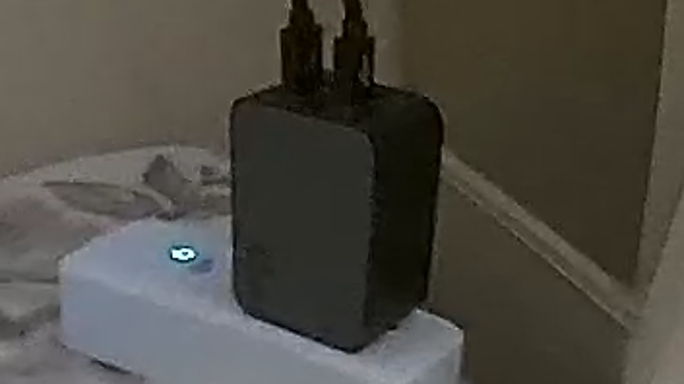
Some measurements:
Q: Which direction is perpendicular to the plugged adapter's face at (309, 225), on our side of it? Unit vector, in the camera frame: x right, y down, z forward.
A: x=-0.44, y=0.31, z=-0.84
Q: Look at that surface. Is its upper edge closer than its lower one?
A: yes
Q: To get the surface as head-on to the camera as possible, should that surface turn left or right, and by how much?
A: turn it 29° right
